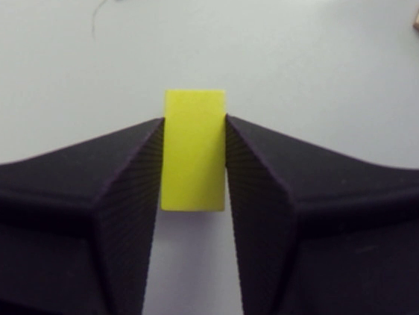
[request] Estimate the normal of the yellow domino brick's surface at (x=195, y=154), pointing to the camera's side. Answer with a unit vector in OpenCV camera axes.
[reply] (0.06, 0.07, -1.00)
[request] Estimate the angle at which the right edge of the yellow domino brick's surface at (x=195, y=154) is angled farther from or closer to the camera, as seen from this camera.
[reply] 1 deg farther
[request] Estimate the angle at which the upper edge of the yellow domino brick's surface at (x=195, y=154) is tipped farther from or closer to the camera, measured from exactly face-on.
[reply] 3 deg closer
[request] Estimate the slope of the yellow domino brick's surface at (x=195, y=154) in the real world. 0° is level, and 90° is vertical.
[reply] 8 deg
